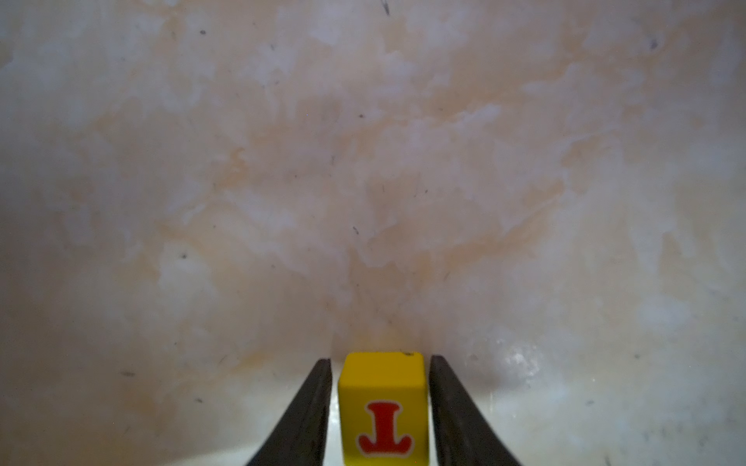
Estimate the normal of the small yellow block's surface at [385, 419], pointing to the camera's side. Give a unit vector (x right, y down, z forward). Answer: x=-0.04, y=0.00, z=-1.00
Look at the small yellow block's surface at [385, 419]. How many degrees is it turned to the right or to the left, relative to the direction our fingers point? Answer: 2 deg to the left
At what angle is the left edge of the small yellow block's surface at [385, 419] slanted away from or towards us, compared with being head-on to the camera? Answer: 0 deg
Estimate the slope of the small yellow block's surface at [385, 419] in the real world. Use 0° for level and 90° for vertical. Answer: 7 deg
